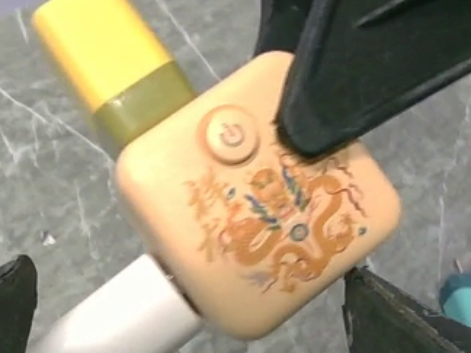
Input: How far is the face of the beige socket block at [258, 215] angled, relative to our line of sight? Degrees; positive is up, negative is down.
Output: 4
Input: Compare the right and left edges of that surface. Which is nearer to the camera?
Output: left
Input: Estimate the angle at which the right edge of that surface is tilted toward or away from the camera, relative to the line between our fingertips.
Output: away by 8 deg
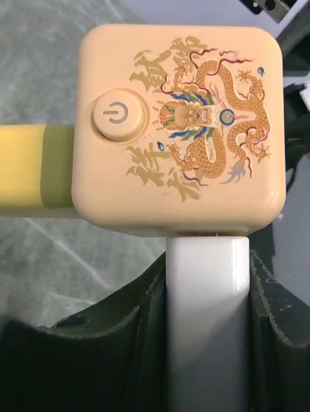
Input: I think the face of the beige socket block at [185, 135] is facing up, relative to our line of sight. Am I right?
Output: yes
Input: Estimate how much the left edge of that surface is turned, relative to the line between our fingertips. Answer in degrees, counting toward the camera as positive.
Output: 2
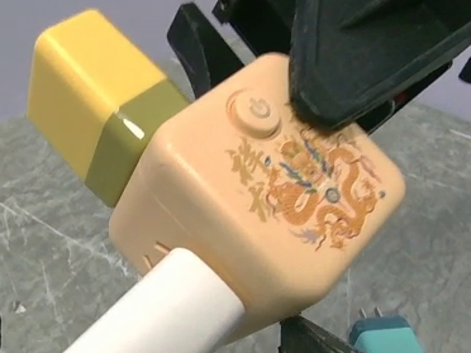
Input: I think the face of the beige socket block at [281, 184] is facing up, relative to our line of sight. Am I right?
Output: yes
